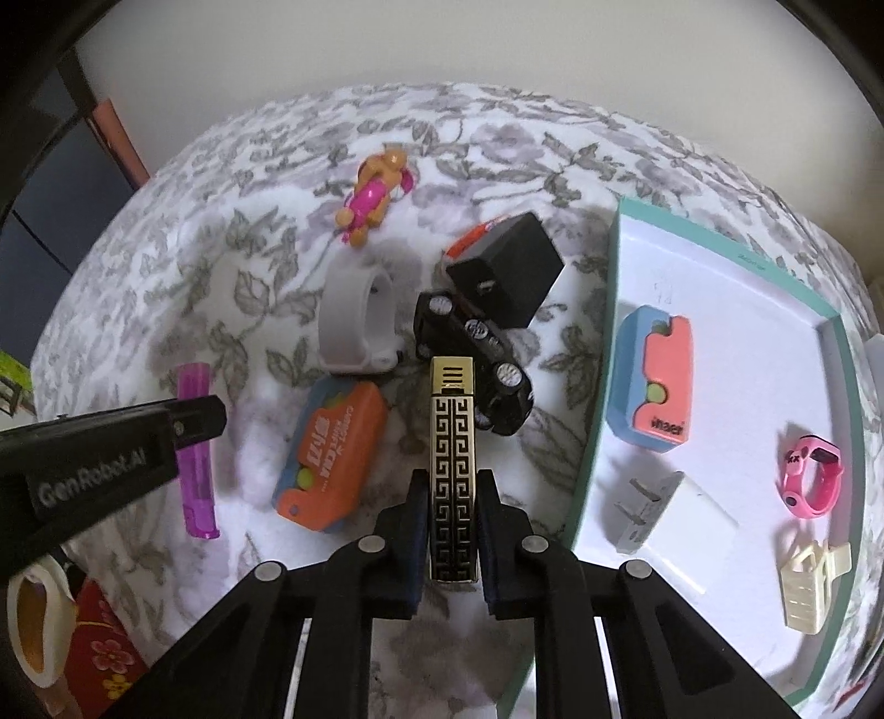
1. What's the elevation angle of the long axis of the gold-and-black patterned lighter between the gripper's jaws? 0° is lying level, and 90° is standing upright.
5°
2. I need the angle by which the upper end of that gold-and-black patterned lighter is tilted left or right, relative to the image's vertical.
0°
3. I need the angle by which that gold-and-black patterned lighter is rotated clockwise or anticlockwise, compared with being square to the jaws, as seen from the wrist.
0°
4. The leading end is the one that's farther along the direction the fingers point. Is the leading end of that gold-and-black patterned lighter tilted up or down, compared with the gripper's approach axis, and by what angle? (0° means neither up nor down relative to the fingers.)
Up by 59°
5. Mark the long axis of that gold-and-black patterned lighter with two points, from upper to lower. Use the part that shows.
[453, 356] and [453, 582]
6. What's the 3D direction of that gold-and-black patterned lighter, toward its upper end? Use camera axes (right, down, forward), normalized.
(0.01, -0.93, 0.36)
